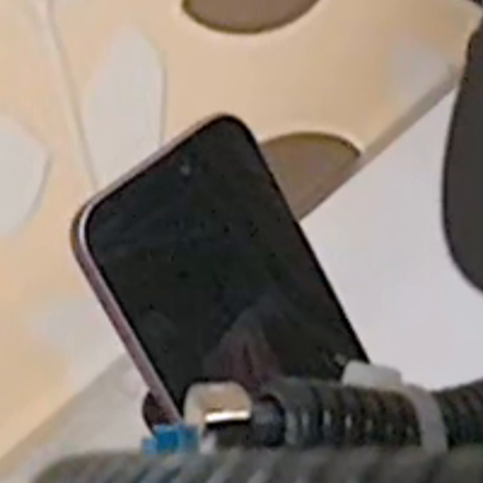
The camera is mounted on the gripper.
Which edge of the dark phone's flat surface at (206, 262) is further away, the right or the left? right
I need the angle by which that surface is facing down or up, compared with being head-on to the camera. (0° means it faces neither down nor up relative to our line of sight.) 10 degrees up
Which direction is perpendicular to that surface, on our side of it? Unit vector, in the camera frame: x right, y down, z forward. (0.53, -0.15, -0.84)
